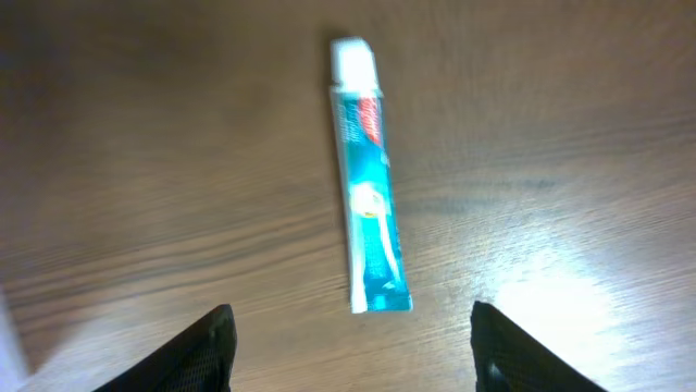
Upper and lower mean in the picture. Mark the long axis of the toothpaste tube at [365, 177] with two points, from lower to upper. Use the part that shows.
[383, 312] and [346, 38]

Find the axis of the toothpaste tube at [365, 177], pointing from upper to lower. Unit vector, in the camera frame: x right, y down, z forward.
[0.14, 0.96, 0.25]

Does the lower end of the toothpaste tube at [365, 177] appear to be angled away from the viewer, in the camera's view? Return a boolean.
True

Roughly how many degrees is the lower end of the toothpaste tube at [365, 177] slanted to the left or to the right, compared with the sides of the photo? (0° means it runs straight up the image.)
8 degrees to the right.

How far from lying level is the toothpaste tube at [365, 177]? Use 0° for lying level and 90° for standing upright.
3 degrees.

